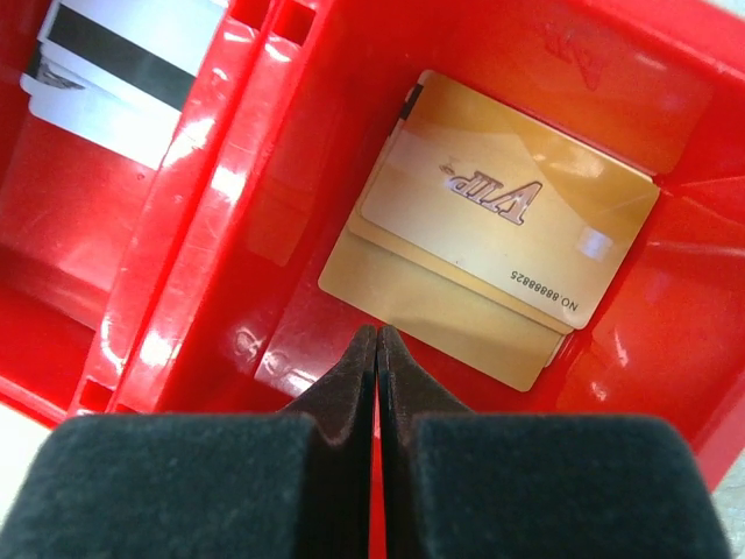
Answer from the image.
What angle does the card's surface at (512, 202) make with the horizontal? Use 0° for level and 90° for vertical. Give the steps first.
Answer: Normal (right, down, forward): (-0.12, 0.11, -0.99)
Up: (-0.14, 0.15, -0.98)
Result: 3°
